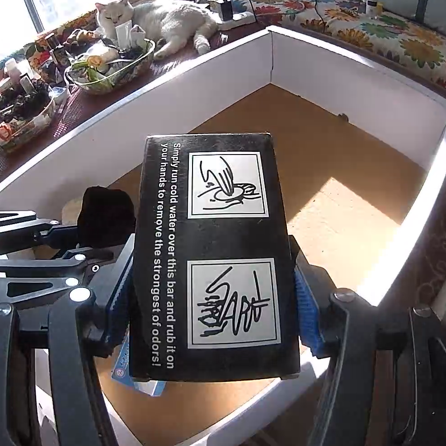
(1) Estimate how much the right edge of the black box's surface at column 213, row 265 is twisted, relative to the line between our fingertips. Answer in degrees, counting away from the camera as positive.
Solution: 0
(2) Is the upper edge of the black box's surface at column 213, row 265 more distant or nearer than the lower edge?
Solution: more distant
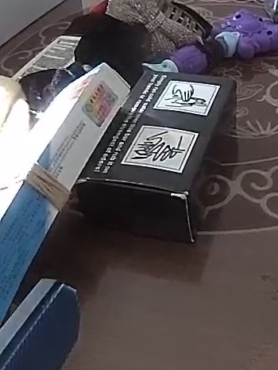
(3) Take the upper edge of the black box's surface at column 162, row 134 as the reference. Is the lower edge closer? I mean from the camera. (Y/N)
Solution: Y
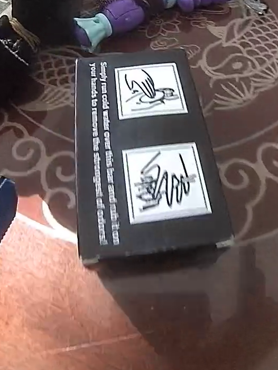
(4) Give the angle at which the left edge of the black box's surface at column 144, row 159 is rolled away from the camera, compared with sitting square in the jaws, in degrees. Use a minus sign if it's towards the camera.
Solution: 2
